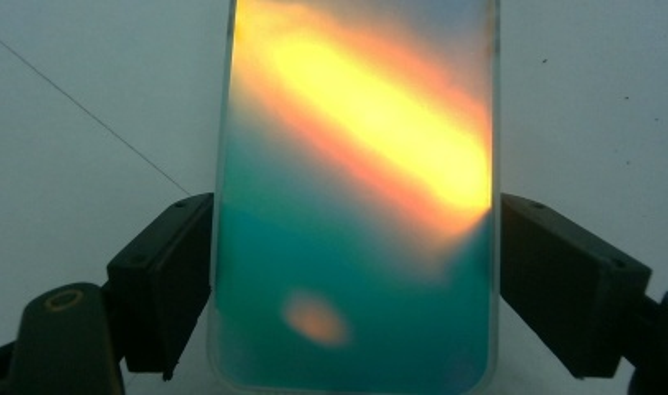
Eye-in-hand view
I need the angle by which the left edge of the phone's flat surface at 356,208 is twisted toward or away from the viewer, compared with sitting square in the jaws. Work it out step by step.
Normal (right, down, forward): [0.06, -0.08, -0.99]
Line between the fingertips: [1.00, 0.01, 0.05]
Result: 1° toward the viewer.

